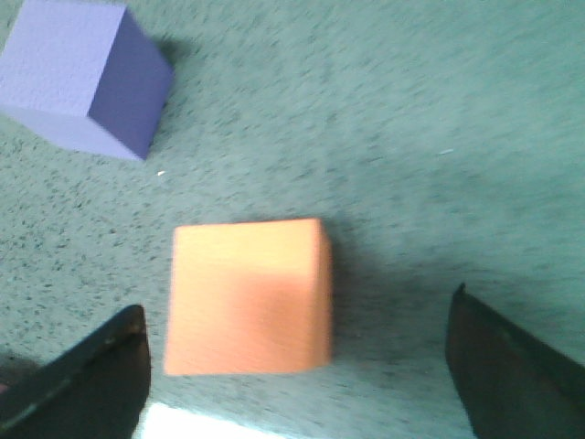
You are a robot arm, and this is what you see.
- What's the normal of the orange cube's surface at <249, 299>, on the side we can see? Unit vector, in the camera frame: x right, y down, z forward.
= (-0.15, -0.23, -0.96)
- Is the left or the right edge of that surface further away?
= Left.
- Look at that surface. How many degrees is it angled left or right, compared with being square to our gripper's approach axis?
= Left by 9 degrees.
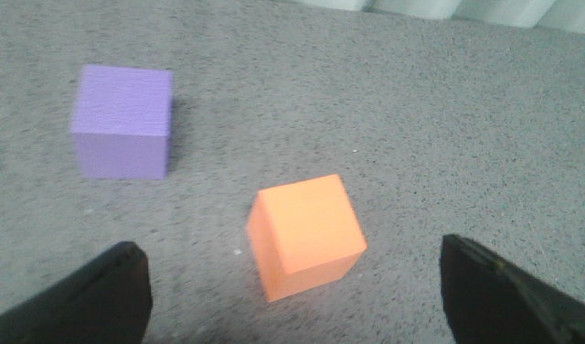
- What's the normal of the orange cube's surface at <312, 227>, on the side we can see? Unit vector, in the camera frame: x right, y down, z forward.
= (0.25, -0.50, -0.83)
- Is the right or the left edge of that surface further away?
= Right.
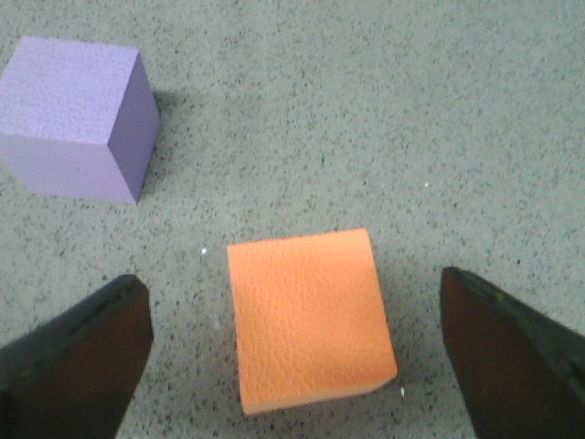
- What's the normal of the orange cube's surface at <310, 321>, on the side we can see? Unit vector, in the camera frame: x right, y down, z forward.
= (0.07, -0.41, -0.91)
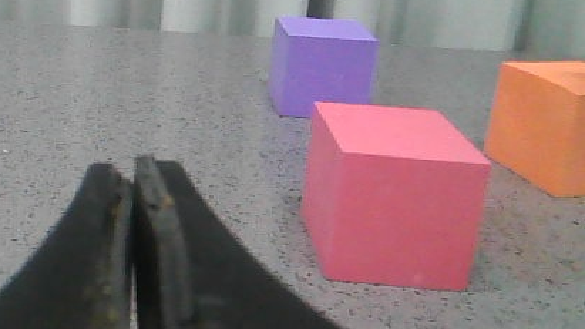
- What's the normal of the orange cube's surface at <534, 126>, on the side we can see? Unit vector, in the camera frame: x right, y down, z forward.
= (-0.90, 0.07, -0.42)
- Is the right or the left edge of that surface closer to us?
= Right.
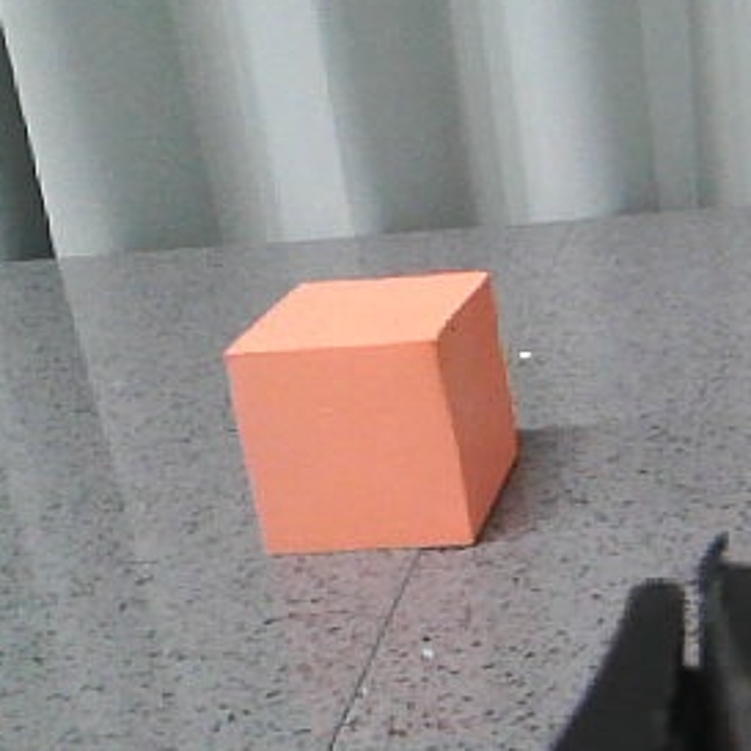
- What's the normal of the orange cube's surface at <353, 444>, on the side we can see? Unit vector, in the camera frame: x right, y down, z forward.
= (-0.28, 0.36, -0.89)
